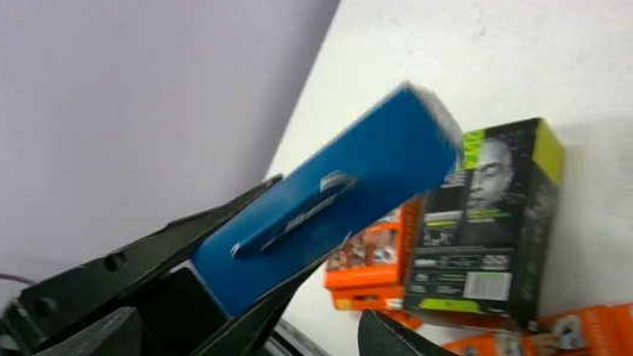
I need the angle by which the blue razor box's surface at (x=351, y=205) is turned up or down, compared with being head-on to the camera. 13° down.
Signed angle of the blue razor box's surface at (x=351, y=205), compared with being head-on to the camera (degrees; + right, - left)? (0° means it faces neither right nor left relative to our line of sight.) -9
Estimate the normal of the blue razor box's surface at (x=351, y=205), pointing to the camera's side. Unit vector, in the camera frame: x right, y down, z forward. [-0.23, 0.17, -0.96]
